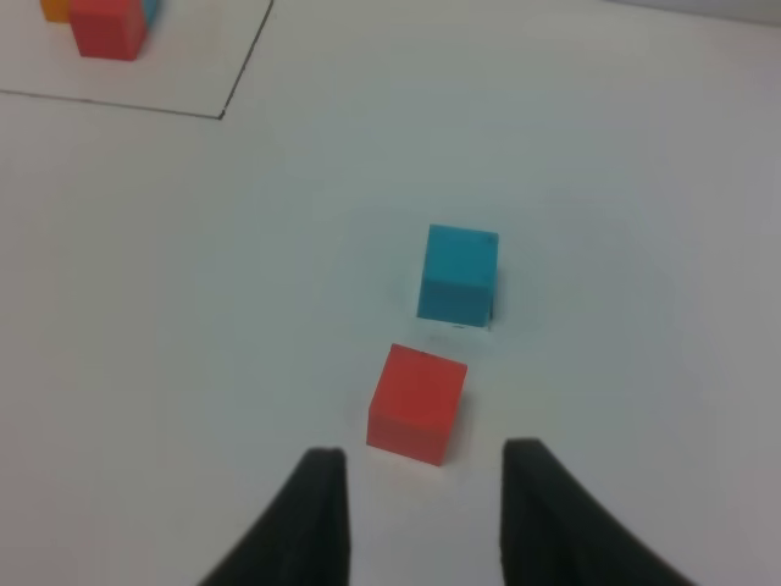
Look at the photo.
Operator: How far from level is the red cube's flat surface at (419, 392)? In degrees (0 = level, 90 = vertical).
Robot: 6°
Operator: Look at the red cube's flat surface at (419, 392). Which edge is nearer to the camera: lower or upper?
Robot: the lower edge
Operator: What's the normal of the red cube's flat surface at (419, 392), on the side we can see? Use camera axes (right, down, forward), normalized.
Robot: (0.08, -0.53, -0.84)
